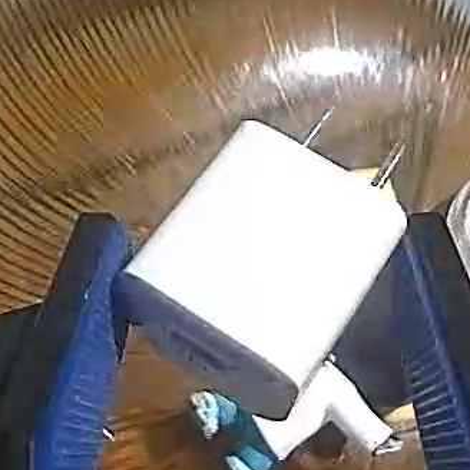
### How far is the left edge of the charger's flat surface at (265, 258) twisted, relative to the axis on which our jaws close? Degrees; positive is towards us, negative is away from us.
9

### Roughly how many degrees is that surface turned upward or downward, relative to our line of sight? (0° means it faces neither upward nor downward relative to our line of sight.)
up by 20°

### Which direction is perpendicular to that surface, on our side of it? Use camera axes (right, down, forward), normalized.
(0.15, -0.36, -0.92)

